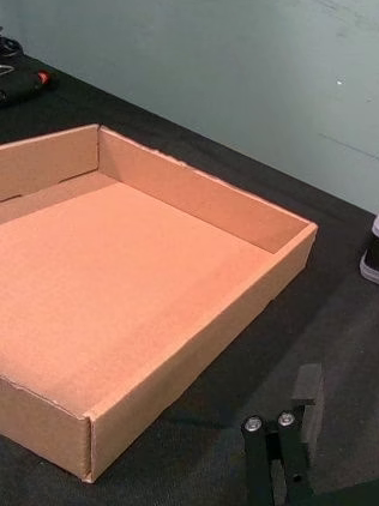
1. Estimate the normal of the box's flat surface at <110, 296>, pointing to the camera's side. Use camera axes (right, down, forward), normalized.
[0.11, -0.80, -0.59]
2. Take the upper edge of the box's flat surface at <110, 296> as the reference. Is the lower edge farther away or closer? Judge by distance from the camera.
closer
